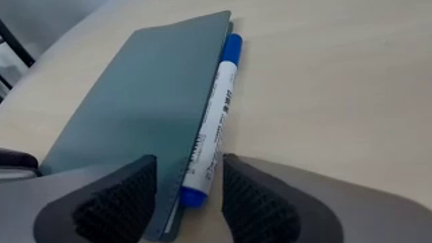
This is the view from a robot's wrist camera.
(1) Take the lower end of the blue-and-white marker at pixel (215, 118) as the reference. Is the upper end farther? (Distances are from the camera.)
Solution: yep
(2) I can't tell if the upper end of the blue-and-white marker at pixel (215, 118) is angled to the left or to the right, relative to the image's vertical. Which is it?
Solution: right
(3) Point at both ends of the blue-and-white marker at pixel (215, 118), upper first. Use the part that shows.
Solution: (236, 33) and (188, 208)
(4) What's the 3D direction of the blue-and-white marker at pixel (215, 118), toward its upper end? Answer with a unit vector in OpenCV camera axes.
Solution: x=0.23, y=-0.86, z=0.45
